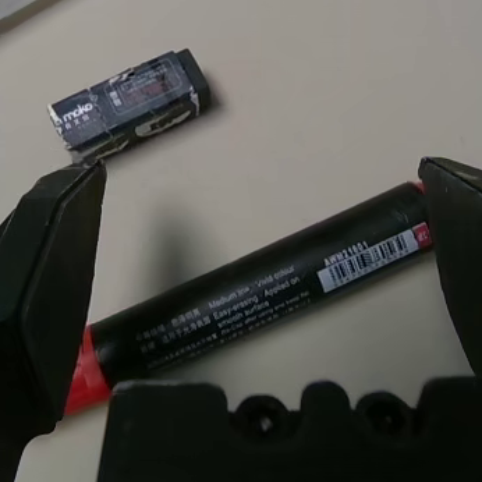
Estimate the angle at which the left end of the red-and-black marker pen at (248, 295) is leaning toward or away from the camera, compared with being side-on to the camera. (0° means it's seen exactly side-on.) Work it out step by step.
Ends: left (55, 381); right (432, 211)
Axis, right to left (right, down, forward): (-0.92, 0.40, -0.06)
Result: Toward by 2°
